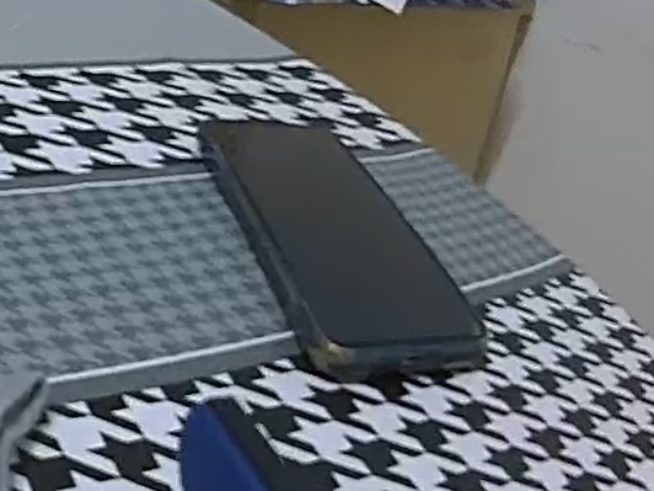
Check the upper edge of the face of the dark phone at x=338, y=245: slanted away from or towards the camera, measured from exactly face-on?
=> Away.
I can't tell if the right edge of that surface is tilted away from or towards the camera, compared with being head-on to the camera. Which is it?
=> Away.
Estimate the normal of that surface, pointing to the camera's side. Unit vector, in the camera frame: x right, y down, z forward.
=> x=0.29, y=-0.81, z=-0.50
